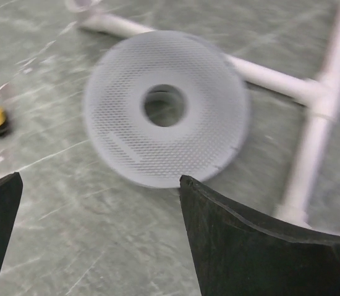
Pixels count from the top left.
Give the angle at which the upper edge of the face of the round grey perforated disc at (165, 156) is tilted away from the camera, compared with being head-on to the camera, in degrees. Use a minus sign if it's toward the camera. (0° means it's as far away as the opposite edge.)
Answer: 8
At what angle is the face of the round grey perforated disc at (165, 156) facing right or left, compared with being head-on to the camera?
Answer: 8 deg right
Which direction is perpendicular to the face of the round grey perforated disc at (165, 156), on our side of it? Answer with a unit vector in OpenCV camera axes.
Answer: x=0.16, y=-0.16, z=-0.97
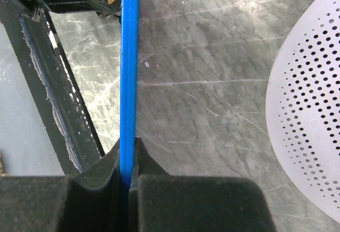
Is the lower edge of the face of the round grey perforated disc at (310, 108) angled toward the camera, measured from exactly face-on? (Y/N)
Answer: N
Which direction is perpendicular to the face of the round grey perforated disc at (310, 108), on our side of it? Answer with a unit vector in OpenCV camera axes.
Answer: x=-0.39, y=0.23, z=-0.89
